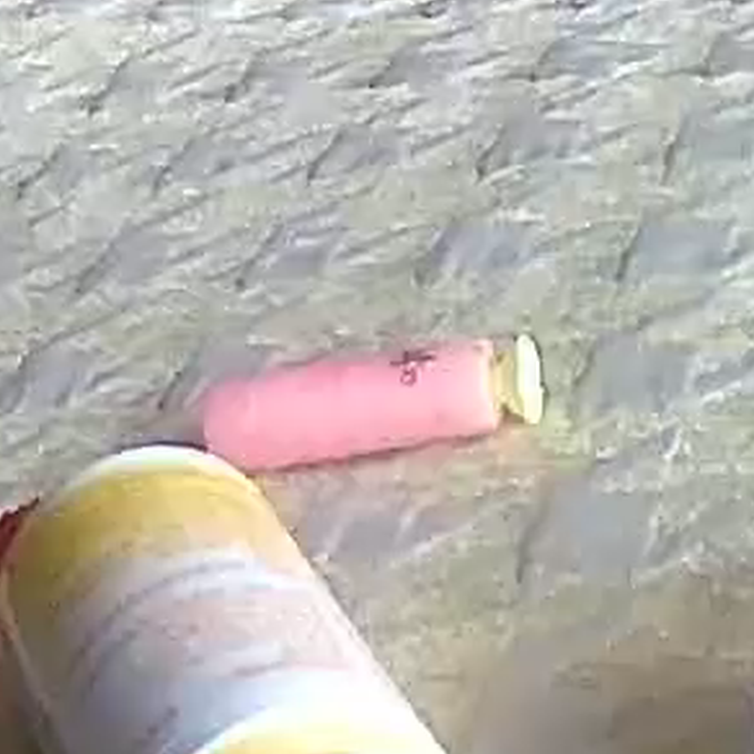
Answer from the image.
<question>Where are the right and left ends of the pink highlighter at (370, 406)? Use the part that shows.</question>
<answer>(541, 380) and (199, 434)</answer>
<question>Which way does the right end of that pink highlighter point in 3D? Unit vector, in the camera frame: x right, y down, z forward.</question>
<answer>x=0.96, y=-0.13, z=-0.25</answer>
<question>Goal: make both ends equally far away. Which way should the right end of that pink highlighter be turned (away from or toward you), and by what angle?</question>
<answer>Turn it 15 deg away from me.</answer>
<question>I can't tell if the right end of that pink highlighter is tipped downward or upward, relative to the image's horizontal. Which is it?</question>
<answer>Upward.</answer>
